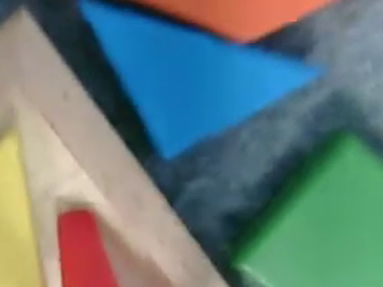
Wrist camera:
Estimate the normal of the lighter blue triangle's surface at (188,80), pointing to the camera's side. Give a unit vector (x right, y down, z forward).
(0.14, 0.24, -0.96)
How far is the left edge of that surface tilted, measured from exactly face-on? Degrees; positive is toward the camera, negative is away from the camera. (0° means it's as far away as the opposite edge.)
8
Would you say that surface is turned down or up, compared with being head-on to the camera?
Down
